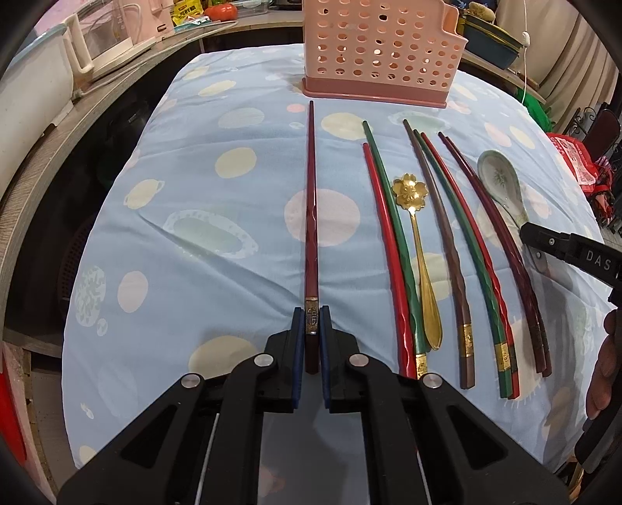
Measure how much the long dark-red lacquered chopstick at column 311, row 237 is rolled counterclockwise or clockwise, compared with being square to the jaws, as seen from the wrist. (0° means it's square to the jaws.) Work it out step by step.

Ends: upper column 311, row 101; lower column 311, row 374
Axis, lower to upper (right, down, forward): (0.00, -0.90, 0.44)
Fingers: (-0.01, -0.27, 0.96)
Result: 0 deg

